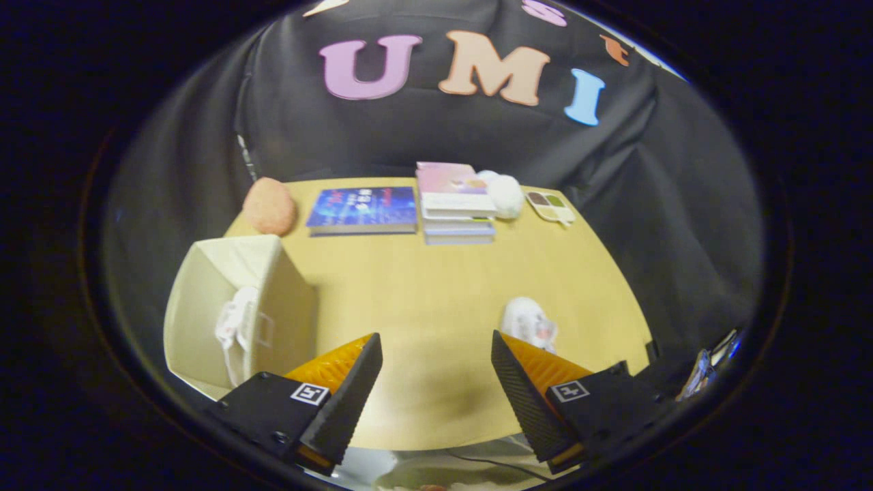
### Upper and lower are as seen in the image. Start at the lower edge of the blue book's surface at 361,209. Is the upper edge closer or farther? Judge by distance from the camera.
Farther

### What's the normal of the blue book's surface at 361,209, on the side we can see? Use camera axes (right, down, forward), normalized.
(0.12, -0.65, -0.75)

